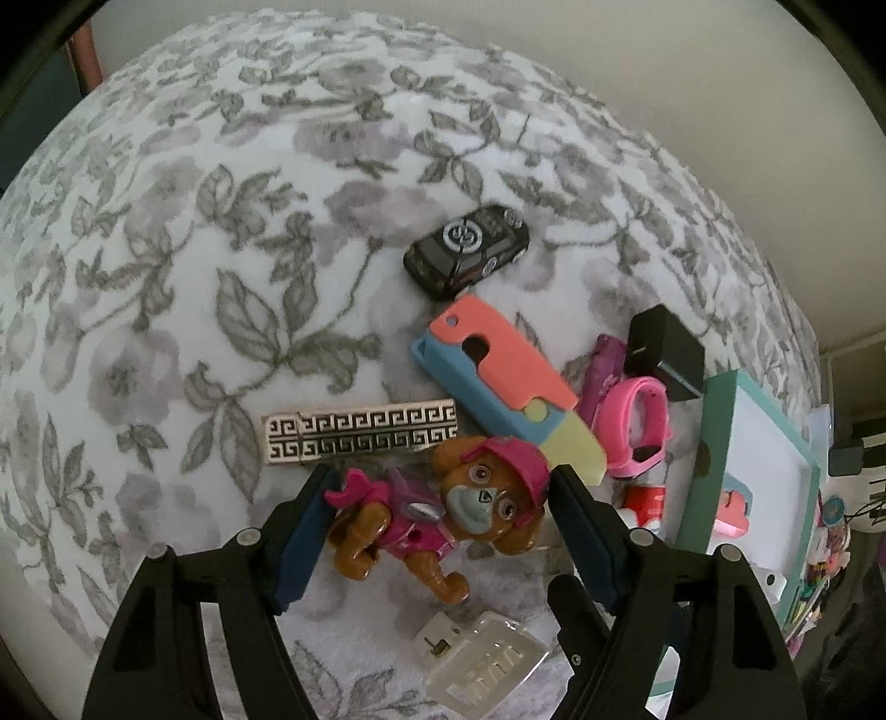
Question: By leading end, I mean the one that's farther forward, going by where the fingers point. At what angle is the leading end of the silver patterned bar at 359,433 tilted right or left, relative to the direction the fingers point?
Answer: 75° right.

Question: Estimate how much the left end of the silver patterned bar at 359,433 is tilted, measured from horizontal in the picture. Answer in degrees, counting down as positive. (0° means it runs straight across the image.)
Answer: 7

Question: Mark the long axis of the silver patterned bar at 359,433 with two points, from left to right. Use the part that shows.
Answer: 262,444 and 458,419

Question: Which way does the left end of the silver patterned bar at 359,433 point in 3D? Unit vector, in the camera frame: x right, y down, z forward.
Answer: (-0.96, 0.10, -0.25)

